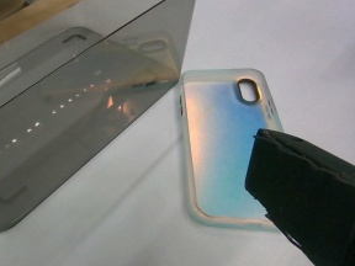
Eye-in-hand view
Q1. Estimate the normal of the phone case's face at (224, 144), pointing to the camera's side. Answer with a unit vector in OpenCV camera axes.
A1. [0.13, -0.61, -0.78]

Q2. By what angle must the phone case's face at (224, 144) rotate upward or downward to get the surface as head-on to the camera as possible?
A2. Turn it downward by 37°

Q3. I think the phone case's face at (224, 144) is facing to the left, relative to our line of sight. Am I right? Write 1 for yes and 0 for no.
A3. 0

